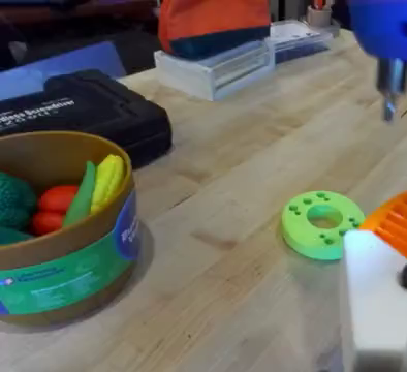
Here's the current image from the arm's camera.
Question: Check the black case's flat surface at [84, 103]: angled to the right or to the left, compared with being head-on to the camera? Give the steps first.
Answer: Normal (right, down, forward): [-0.09, -0.78, -0.61]
Result: to the left

